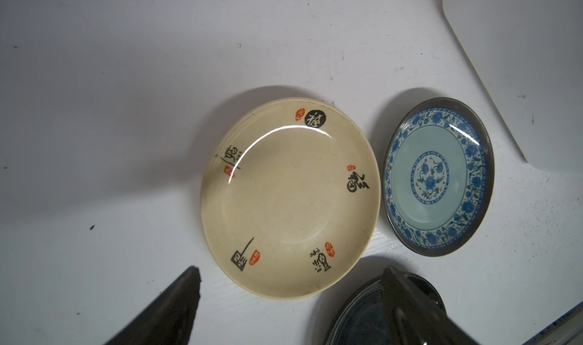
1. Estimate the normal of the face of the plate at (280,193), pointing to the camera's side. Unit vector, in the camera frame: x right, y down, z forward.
x=0.30, y=0.11, z=-0.95
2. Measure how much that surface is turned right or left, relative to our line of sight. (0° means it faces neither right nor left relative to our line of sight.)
15 deg right.
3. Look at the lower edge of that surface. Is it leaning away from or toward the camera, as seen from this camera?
Away.
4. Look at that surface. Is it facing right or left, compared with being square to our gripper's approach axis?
Right.
